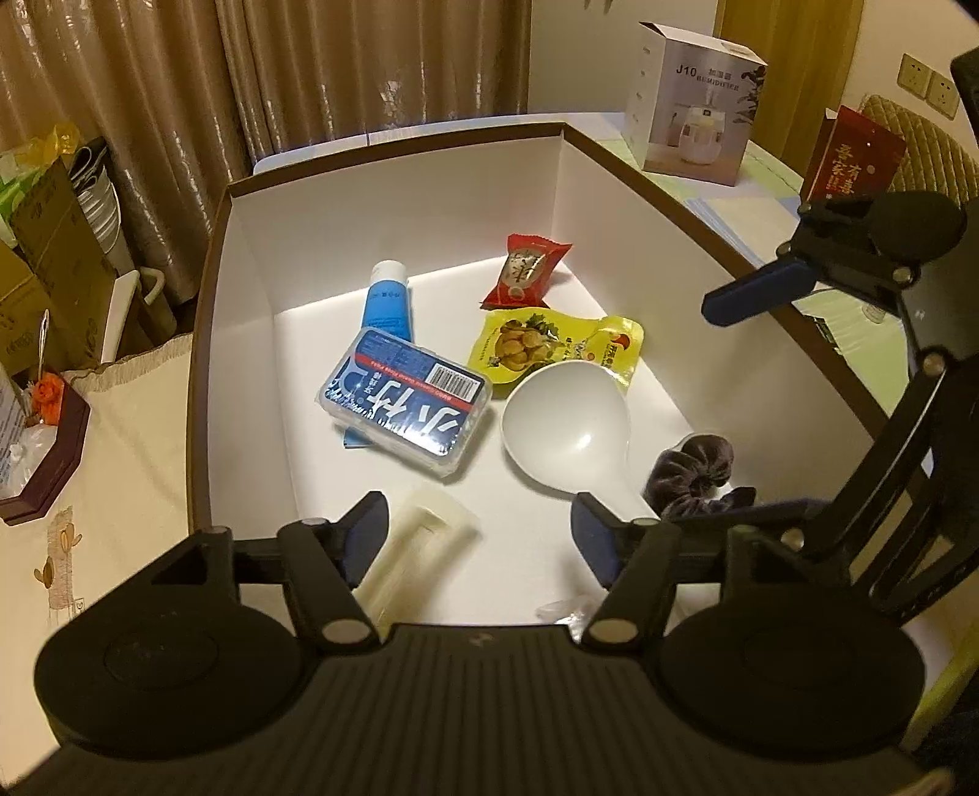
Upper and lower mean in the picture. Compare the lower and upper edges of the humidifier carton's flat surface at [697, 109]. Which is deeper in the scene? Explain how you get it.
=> Normal (right, down, forward): x=-0.02, y=0.81, z=-0.59
Result: lower
